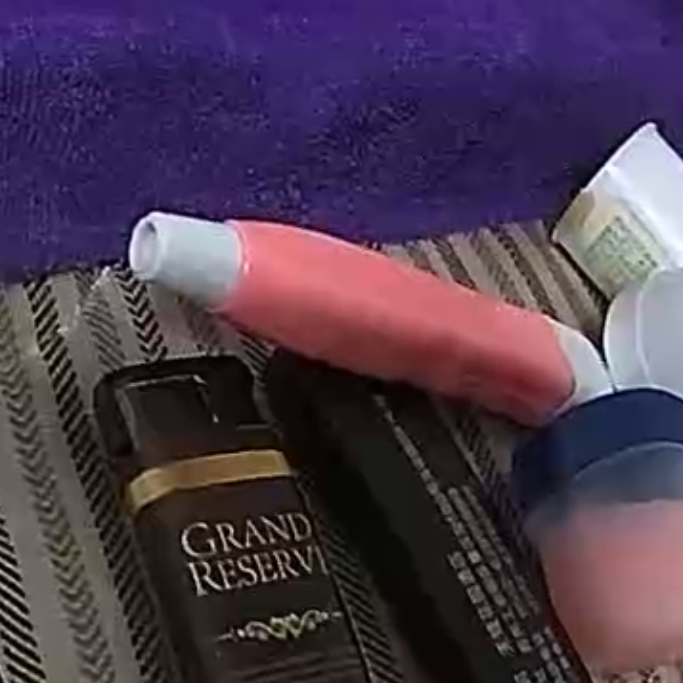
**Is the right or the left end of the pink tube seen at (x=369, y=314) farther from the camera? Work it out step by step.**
Ends: left (x=131, y=239); right (x=601, y=398)
Axis, right to left (right, down, forward): [-0.78, -0.23, -0.59]
Result: The right end.

